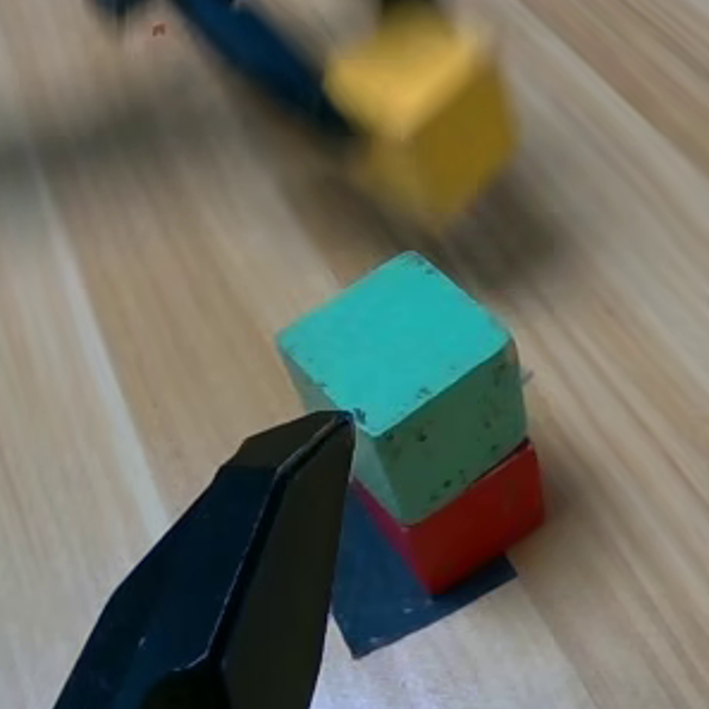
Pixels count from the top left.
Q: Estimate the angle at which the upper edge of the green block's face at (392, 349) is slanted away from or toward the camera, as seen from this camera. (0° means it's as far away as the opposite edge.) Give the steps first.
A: Normal (right, down, forward): (-0.24, -0.64, -0.73)
Result: Away from the camera by 41 degrees.
